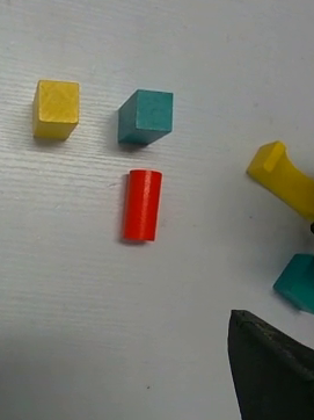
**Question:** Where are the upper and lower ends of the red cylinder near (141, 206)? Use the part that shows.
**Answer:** (144, 169) and (138, 242)

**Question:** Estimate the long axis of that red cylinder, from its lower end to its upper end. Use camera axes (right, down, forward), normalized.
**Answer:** x=0.08, y=-1.00, z=0.05

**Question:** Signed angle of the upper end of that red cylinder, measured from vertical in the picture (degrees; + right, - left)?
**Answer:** 5

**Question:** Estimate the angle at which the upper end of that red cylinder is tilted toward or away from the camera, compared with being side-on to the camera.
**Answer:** Away by 3°

